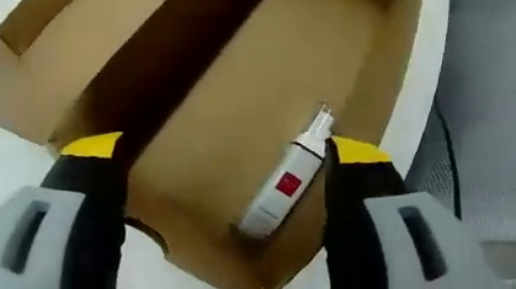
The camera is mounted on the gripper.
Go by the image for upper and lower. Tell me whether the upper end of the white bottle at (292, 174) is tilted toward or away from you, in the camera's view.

Away from me.

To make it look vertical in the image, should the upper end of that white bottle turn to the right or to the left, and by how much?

Turn it 34° to the left.

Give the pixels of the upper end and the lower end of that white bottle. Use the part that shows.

(331, 109) and (246, 235)

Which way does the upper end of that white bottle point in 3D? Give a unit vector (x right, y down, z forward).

(0.56, -0.81, 0.16)

